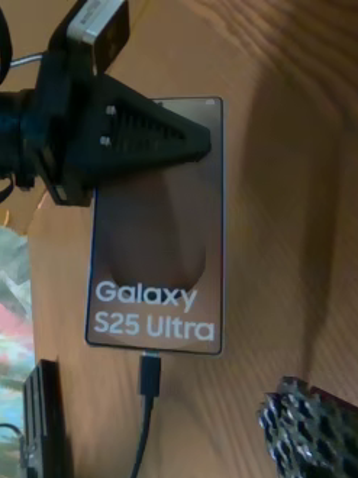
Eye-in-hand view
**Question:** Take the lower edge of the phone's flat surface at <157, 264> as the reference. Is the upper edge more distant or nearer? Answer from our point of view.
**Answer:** more distant

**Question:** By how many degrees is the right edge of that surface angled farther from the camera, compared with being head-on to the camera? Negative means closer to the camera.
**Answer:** 1

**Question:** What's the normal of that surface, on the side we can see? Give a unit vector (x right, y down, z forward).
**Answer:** x=0.05, y=-0.26, z=-0.96

